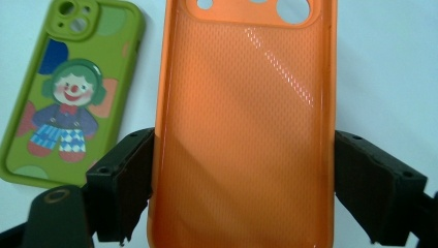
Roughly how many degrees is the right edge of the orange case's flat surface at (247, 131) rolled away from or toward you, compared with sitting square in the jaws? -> Toward me by 1 deg.
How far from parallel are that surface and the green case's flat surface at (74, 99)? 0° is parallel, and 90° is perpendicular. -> 5 deg.
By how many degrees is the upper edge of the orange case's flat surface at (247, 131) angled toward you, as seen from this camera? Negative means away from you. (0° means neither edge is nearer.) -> -3
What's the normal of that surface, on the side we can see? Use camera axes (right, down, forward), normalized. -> [-0.01, -0.09, -1.00]
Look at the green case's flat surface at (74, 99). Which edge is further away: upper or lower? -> The upper edge.
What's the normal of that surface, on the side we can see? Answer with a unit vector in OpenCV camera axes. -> [-0.02, -0.18, -0.98]
